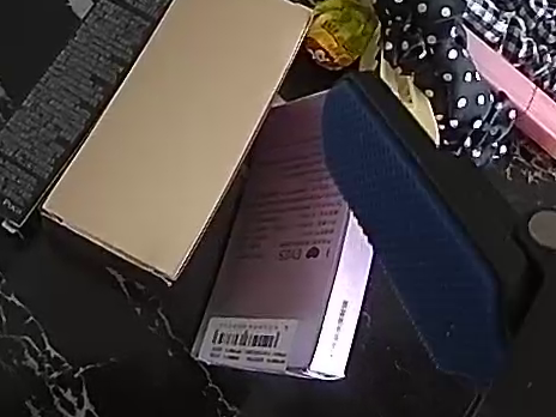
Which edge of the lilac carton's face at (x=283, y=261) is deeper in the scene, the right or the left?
the left edge
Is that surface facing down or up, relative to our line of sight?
up
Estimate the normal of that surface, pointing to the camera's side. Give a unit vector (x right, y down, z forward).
(-0.63, -0.37, -0.68)
